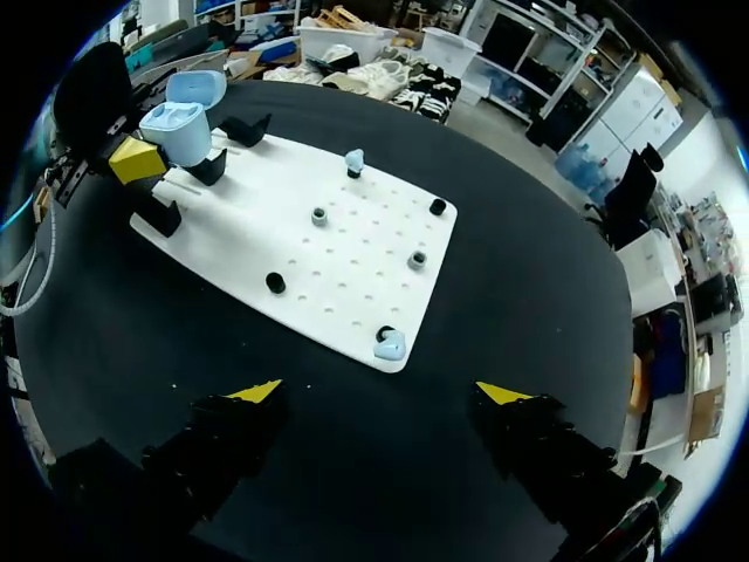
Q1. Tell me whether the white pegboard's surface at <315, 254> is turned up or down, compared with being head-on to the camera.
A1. Up

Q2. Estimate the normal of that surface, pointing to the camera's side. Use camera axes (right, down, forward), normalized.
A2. (0.17, -0.37, -0.91)

